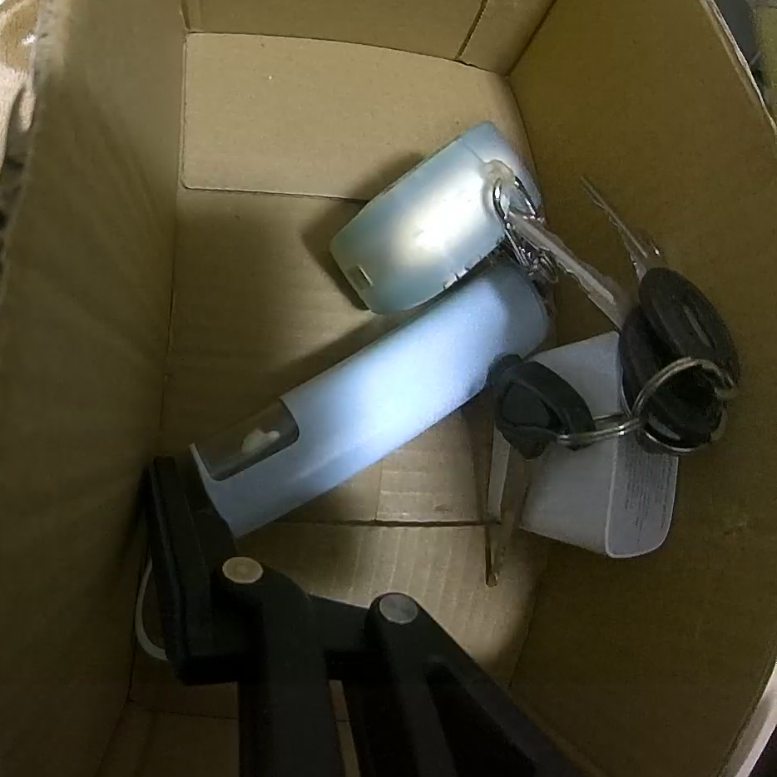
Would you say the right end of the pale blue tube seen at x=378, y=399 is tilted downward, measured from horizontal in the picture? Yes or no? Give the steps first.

Ends: right x=531, y=282; left x=211, y=501
Result: no

